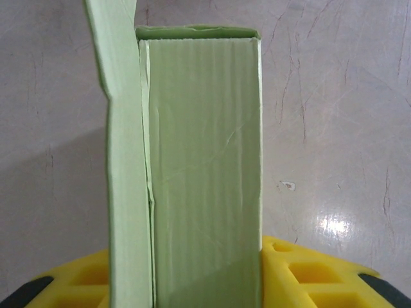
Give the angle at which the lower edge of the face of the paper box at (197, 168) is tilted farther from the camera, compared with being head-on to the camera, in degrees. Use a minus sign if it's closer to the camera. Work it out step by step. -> Normal (right, down, forward): (0.03, 0.00, -1.00)
Result: 3
